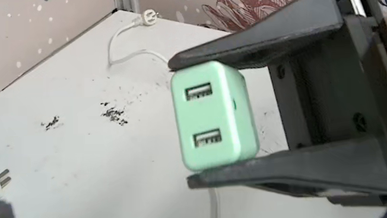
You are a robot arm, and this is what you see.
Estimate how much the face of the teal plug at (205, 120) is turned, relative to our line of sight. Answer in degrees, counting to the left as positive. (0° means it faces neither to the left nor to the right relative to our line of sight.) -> 18
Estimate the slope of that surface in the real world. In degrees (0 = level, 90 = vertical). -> 51°
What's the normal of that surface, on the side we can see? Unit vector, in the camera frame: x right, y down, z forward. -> (-0.34, -0.03, -0.94)
